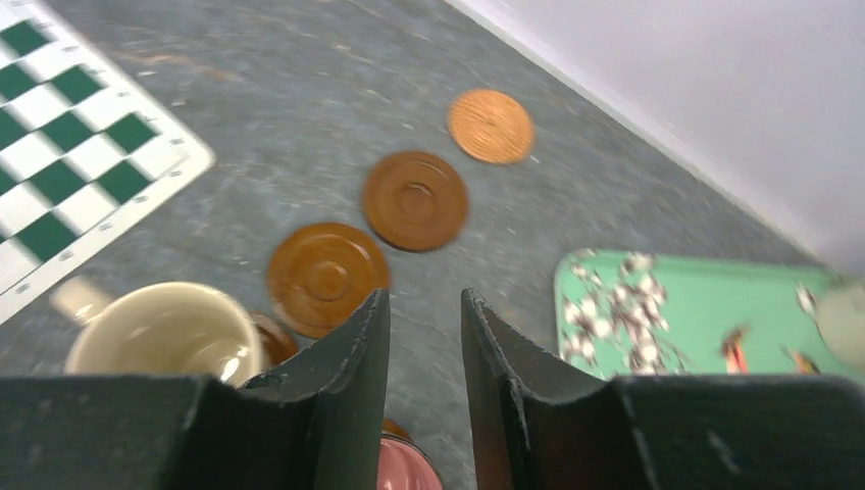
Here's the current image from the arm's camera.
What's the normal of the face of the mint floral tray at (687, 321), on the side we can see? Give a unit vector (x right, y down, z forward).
[0.20, -0.34, -0.92]
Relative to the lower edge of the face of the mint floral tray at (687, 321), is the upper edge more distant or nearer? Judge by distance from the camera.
more distant
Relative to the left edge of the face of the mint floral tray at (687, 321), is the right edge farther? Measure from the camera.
yes
